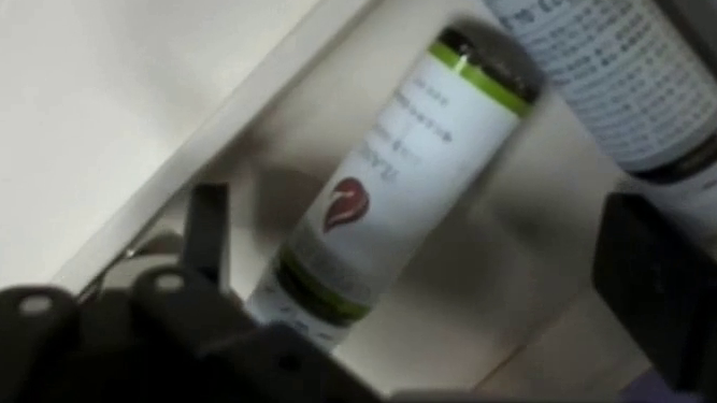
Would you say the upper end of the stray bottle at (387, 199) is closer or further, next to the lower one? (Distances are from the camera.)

closer

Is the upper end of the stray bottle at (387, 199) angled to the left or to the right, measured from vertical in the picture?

to the right

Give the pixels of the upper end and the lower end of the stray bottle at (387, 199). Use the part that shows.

(498, 60) and (277, 336)

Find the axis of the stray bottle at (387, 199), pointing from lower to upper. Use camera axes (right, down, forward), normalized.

x=0.61, y=-0.77, z=-0.18

